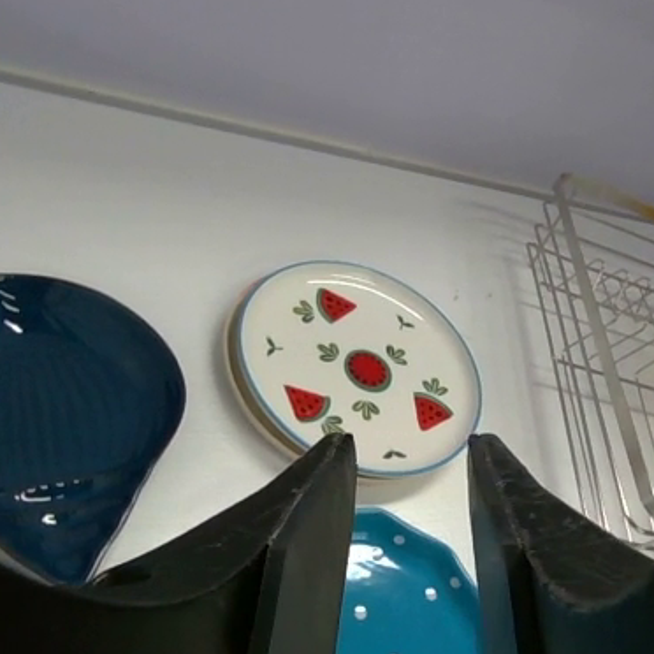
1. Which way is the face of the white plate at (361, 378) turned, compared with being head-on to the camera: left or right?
Right.
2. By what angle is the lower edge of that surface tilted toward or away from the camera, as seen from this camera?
37 degrees toward the camera.
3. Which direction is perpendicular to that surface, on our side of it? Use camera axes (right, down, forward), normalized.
(0.35, -0.61, -0.71)
